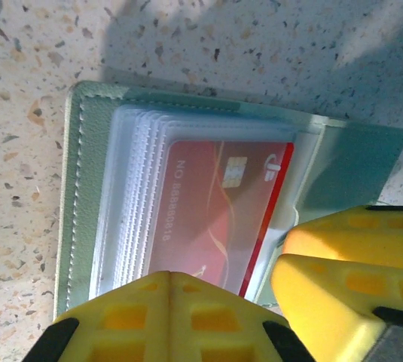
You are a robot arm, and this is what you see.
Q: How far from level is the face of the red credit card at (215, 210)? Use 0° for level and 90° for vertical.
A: 1 degree
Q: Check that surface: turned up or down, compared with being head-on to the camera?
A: down
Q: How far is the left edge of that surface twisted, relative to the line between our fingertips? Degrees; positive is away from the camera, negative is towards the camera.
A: -29
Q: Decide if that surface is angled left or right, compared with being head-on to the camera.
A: right
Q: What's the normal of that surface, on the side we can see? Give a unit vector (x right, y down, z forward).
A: [0.57, 0.39, -0.73]
